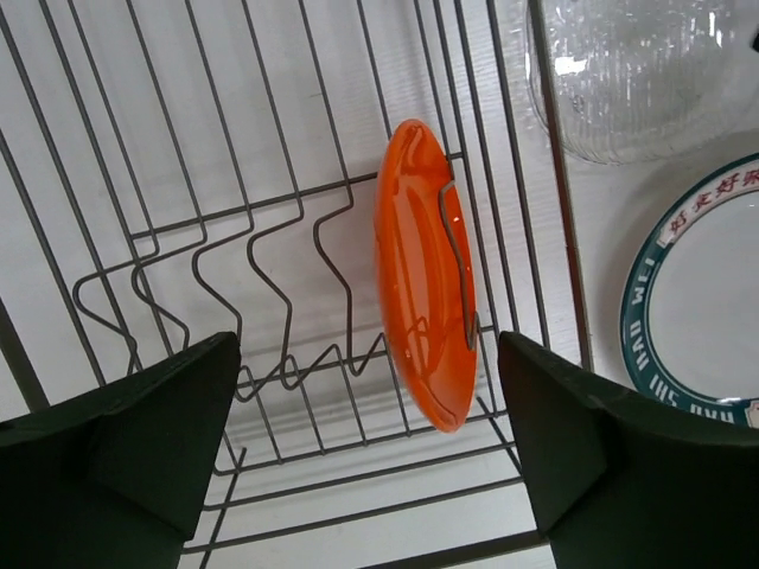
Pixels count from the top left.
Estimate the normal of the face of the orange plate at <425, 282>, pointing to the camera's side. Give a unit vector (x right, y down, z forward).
[0.90, -0.11, -0.43]
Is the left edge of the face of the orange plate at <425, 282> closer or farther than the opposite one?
Closer.
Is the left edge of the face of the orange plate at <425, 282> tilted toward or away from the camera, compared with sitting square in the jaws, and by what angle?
Toward the camera by 64 degrees.
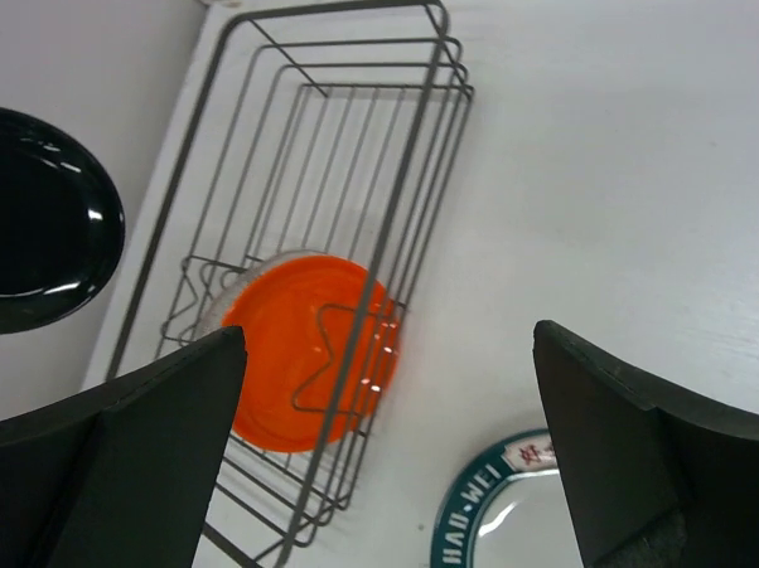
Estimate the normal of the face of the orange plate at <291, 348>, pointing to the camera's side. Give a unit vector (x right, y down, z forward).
[0.48, 0.15, -0.86]
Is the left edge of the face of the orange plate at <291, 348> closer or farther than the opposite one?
Closer.
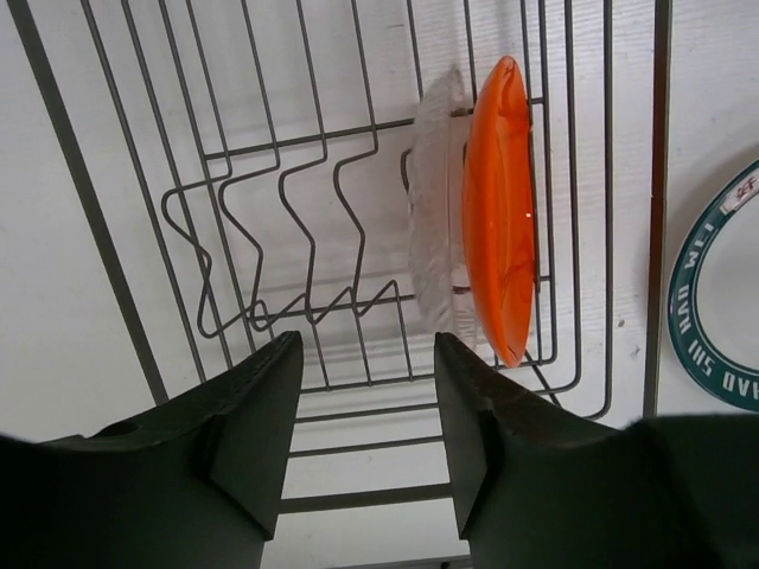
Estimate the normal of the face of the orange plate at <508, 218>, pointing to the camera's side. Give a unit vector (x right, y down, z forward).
[0.89, 0.03, -0.45]
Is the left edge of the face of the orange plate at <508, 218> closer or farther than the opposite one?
Closer.
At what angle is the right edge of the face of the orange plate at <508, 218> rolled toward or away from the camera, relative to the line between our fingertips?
Away from the camera by 64 degrees.
